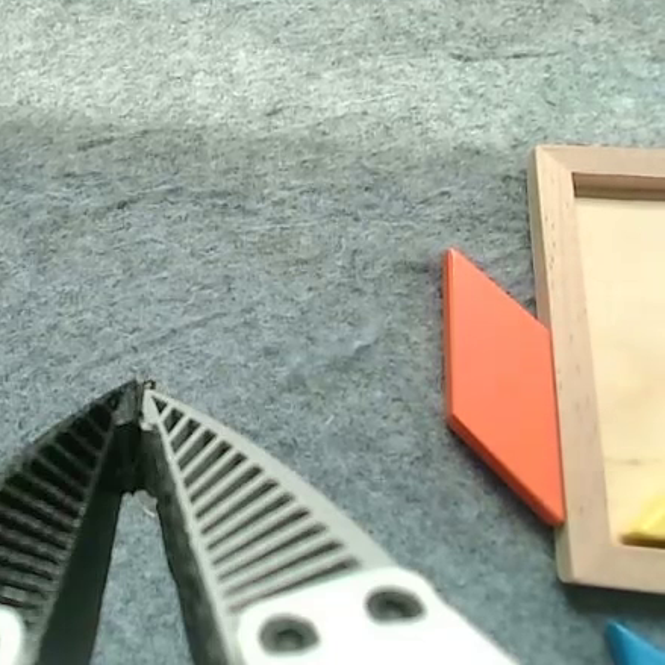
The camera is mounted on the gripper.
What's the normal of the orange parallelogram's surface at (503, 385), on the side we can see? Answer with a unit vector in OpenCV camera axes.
(0.09, -0.33, -0.94)
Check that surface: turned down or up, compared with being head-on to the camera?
Up
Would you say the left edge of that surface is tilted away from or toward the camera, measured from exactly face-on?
Toward
